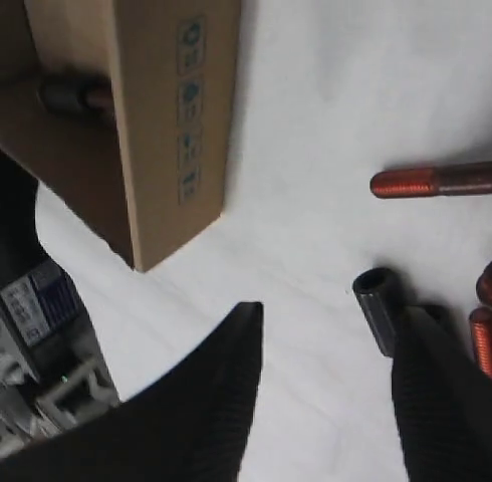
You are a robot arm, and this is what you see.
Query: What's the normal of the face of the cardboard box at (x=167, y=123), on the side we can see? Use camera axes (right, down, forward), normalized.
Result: [0.77, 0.52, -0.36]
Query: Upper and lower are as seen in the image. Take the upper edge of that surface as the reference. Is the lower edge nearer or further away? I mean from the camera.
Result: further away
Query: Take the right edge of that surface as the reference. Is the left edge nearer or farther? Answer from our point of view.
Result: nearer
